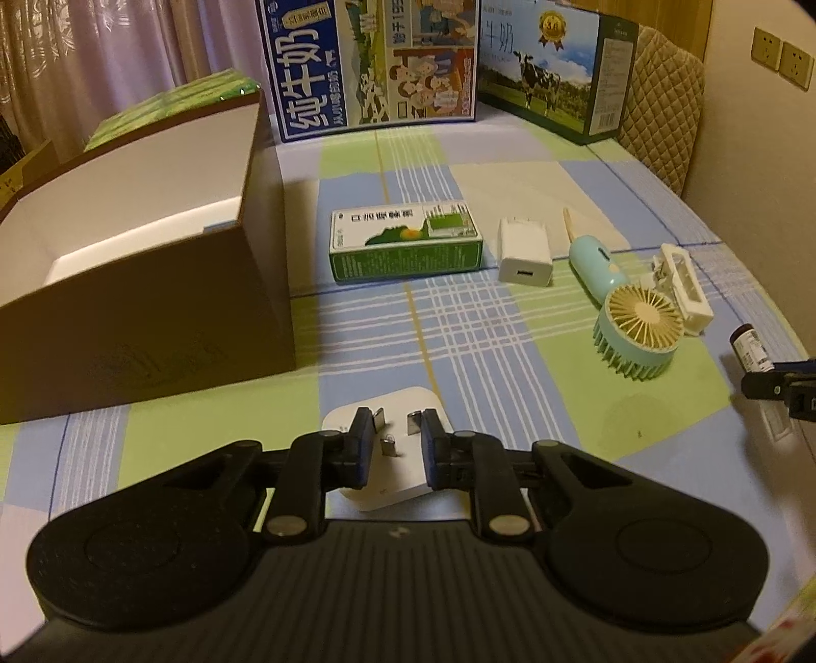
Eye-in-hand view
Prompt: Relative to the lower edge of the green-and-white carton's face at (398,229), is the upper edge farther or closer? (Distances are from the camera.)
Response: Farther

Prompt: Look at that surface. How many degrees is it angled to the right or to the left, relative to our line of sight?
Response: 4° left

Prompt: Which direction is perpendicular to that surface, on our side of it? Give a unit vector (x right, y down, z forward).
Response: (-0.02, -0.60, -0.80)

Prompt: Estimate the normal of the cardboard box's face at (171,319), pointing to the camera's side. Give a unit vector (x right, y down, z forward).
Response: (0.26, 0.76, -0.59)

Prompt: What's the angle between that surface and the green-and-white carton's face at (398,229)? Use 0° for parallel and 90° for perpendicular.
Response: 89°

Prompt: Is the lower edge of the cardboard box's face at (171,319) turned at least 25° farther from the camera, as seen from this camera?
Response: Yes

